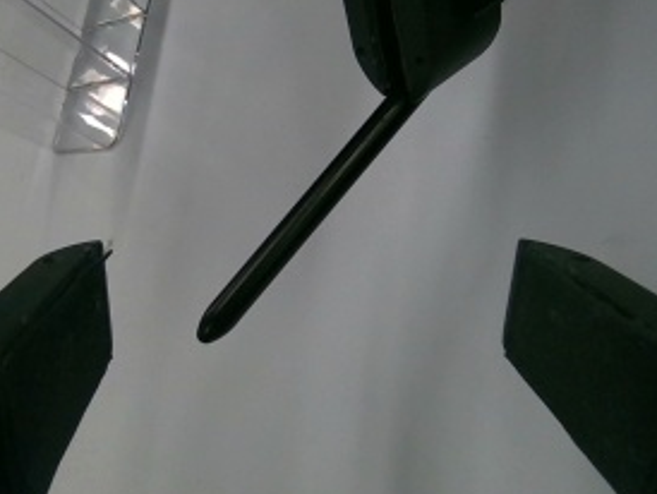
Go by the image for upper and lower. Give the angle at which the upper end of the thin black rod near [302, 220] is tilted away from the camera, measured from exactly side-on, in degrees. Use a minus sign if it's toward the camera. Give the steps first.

Ends: upper [409, 94]; lower [200, 340]
Axis, lower to upper (right, down, forward): x=0.62, y=-0.76, z=0.20
Result: 13

